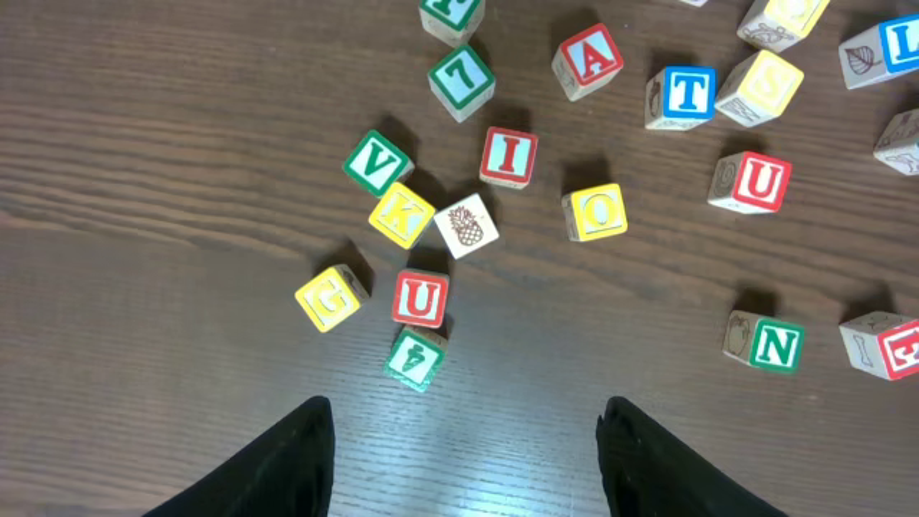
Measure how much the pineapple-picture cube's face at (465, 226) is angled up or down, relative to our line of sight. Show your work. Normal (right, down, forward): x=-0.02, y=0.07, z=-1.00
Result: 0°
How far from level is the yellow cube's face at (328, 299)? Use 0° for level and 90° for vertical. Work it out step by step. Normal (right, down, forward): x=0.00, y=0.06, z=-1.00
Up: x=-0.02, y=0.05, z=-1.00
Result: 1°
